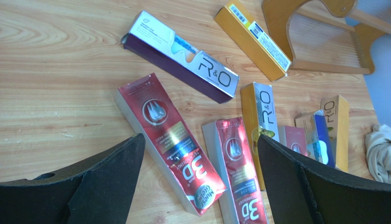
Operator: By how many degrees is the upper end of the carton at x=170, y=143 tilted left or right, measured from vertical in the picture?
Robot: 33 degrees left.
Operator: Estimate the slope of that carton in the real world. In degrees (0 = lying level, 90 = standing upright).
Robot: 0 degrees.
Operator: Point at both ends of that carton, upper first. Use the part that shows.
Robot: x=129, y=81 and x=212, y=206
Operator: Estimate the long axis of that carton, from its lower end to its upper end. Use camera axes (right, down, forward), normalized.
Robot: x=-0.54, y=-0.84, z=-0.03
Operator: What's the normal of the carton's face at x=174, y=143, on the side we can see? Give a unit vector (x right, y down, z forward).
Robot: x=0.45, y=-0.25, z=-0.86
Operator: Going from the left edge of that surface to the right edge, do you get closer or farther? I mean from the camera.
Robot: Farther.
